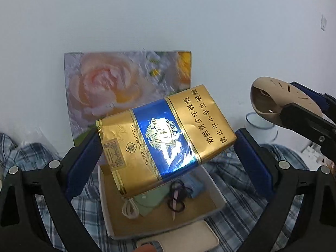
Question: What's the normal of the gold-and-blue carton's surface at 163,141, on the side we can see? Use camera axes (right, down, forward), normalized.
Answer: x=0.09, y=-0.32, z=-0.94

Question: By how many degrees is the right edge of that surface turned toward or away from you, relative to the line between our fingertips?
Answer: Away by 5 deg

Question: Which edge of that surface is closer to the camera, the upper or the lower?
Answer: Lower

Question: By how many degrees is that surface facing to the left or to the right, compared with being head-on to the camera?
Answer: Right by 4 deg

